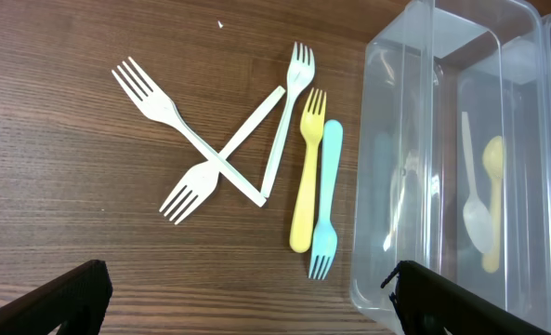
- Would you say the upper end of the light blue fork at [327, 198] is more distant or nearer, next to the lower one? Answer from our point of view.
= more distant
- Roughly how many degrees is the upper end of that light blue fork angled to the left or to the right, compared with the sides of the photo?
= to the right by 5°
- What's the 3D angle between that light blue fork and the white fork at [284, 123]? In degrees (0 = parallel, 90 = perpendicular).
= 10°
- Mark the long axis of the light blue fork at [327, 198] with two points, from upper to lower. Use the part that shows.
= [333, 120] and [320, 279]
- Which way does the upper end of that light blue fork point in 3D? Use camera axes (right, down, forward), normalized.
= [0.12, -0.96, 0.24]
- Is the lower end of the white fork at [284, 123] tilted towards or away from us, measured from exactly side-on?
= towards us
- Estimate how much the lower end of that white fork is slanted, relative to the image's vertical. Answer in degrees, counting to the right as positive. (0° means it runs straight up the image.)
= -16
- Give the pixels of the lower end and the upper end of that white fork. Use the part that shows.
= [263, 196] and [307, 45]
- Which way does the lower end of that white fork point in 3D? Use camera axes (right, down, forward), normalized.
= [-0.28, 0.95, -0.17]
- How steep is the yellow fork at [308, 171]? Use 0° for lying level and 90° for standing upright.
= 1°
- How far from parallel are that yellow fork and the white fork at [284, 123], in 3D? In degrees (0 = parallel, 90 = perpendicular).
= 10°
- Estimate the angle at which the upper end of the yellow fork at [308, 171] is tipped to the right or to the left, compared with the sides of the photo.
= to the right by 6°
